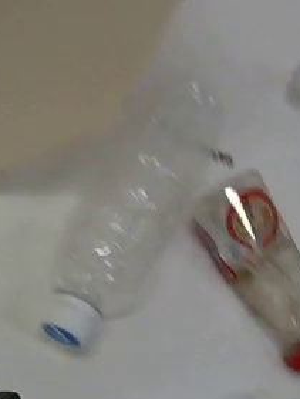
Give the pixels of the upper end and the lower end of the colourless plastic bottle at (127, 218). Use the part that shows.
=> (202, 87) and (58, 342)
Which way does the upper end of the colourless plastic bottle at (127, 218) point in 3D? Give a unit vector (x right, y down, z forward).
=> (0.39, -0.68, 0.61)
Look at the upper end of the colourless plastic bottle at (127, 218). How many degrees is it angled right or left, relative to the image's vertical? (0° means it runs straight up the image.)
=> 29 degrees right.
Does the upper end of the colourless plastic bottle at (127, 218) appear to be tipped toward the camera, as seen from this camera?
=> No.
